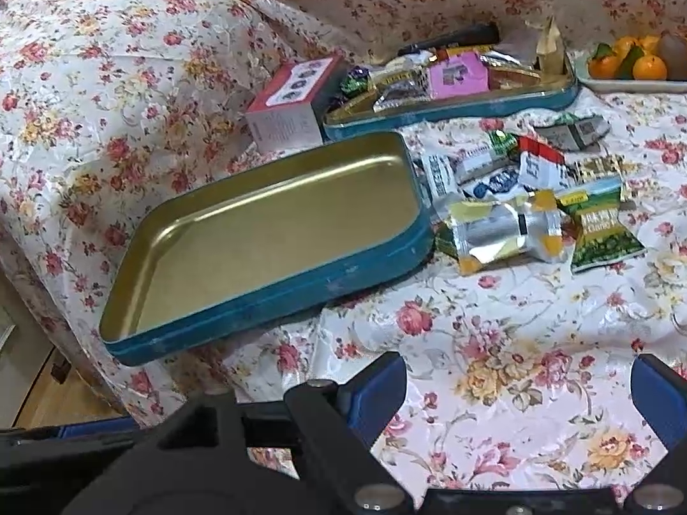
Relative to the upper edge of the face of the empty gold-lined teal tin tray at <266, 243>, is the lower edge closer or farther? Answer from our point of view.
Closer
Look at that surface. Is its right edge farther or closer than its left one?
Closer
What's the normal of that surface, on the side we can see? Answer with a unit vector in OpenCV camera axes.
x=-0.33, y=-0.73, z=-0.60
